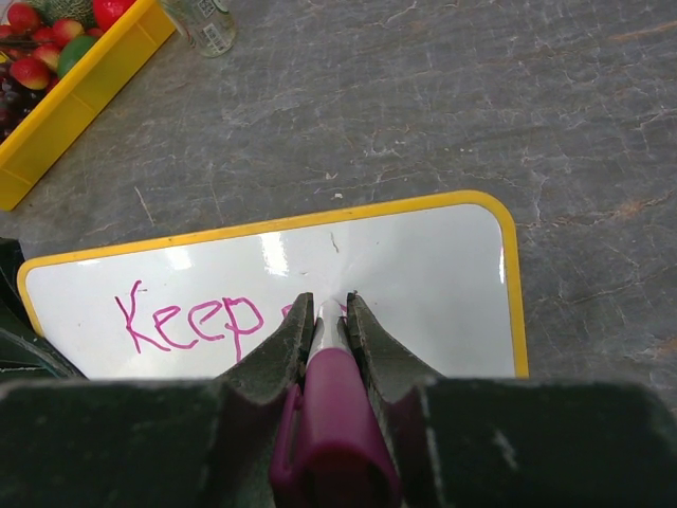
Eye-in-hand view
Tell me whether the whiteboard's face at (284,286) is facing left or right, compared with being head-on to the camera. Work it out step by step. Normal (right, down, forward): [-0.25, 0.27, -0.93]
Result: Left
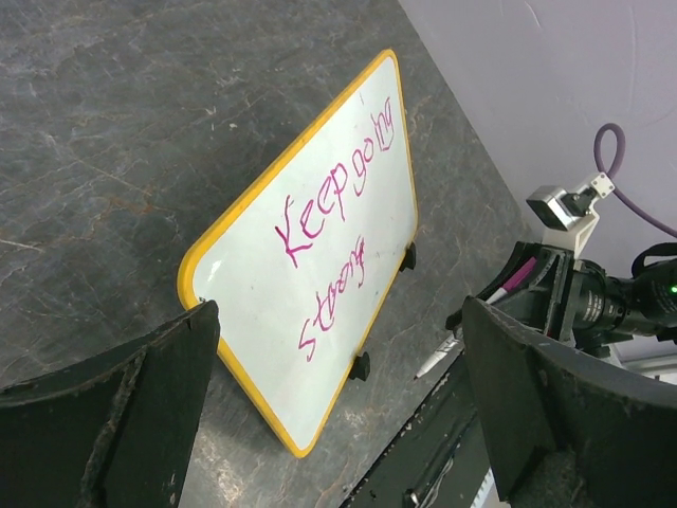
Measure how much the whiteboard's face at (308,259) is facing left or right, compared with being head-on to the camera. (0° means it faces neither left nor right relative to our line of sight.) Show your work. Normal (right, down, forward): [0.88, 0.13, -0.46]
Result: 58° right
